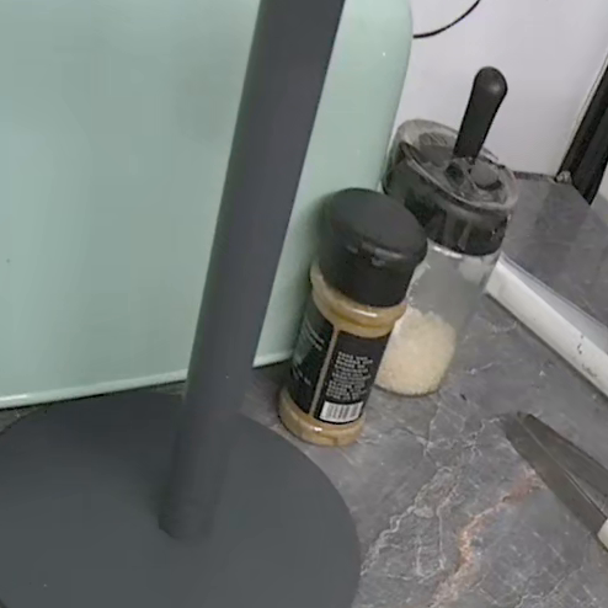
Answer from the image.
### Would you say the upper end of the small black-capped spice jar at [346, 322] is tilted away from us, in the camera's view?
no

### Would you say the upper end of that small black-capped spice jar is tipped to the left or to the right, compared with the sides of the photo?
right

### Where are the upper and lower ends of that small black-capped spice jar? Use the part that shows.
[379, 192] and [314, 444]

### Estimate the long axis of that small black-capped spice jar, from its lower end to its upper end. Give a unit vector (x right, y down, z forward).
[0.22, -0.80, -0.56]

